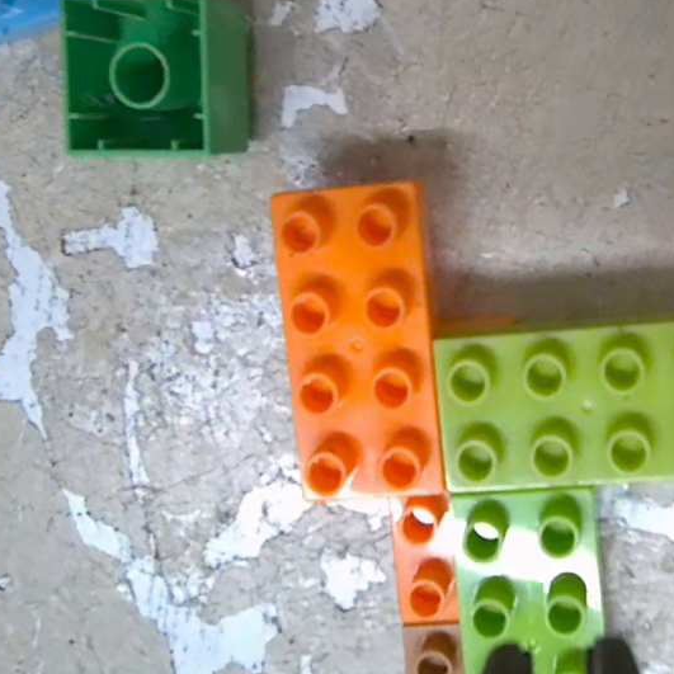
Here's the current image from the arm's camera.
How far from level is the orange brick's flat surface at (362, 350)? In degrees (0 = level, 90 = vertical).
0°.
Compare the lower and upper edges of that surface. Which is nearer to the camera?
Upper.
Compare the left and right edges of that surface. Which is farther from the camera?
Left.
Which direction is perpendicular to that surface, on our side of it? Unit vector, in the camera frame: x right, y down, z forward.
[-0.31, 0.22, -0.93]
